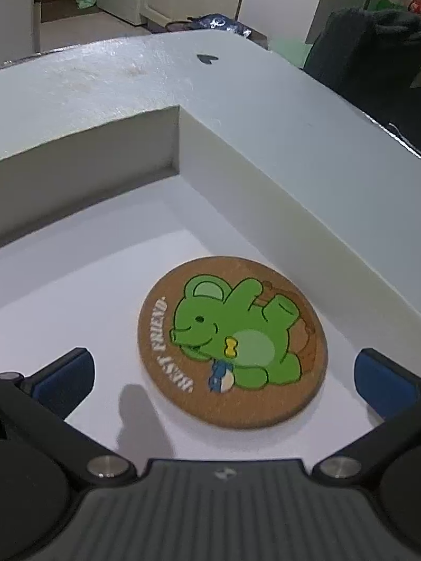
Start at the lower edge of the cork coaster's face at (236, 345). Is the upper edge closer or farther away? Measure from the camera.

Farther away.

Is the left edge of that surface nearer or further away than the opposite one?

Nearer.

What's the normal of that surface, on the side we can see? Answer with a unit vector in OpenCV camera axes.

[0.19, -0.57, -0.80]

